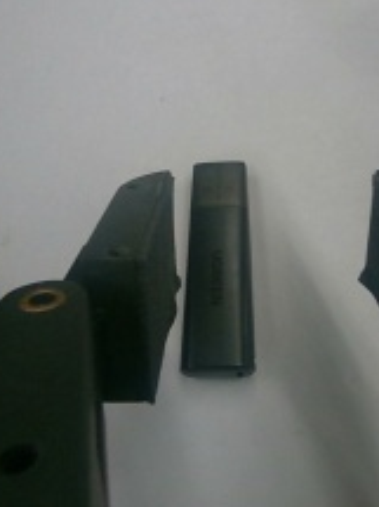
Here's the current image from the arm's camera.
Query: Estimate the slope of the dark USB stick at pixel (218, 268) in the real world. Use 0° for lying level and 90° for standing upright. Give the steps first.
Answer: Ends: upper (218, 163); lower (218, 376)
Axis, lower to upper (right, down, forward): [0.02, -0.90, 0.43]
Up: [-0.17, -0.41, -0.90]
Result: 1°
